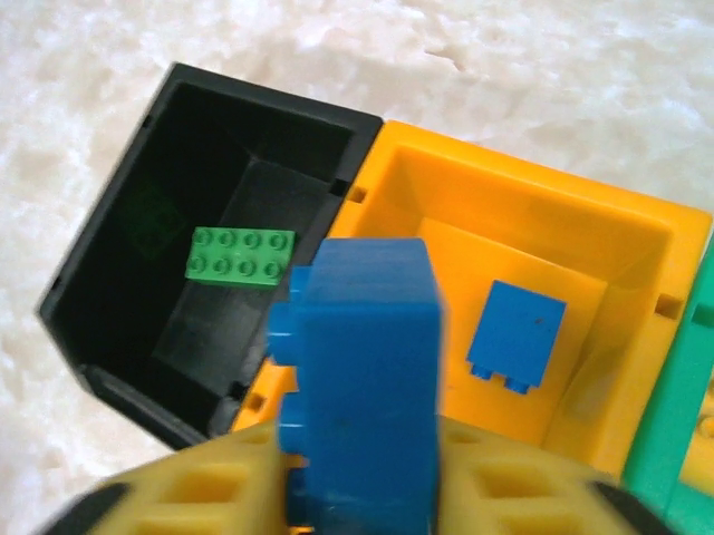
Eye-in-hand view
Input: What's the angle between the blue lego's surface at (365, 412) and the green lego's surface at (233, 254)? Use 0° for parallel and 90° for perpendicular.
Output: 34°.
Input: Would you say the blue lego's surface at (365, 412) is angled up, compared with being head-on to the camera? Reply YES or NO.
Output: NO
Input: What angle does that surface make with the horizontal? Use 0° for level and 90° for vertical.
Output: 35°.
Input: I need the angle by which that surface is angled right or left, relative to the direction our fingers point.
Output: 3° left.
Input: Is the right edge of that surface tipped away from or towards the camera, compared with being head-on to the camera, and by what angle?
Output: 2° towards the camera.
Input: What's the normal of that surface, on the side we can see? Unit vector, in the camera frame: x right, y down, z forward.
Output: x=-0.05, y=0.31, z=-0.95
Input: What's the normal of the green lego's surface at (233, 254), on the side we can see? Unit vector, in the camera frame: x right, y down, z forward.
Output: x=-0.26, y=-0.24, z=-0.94
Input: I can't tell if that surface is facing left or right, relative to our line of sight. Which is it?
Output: Left.
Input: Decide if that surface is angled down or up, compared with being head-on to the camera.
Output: Up.
